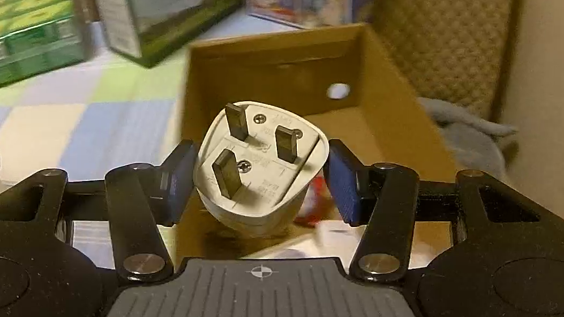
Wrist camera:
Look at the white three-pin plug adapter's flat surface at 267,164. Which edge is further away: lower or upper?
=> The upper edge.
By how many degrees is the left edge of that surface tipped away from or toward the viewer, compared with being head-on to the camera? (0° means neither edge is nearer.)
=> 7 deg away from the viewer.
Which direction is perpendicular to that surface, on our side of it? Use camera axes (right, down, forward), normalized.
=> x=-0.07, y=-0.46, z=-0.88
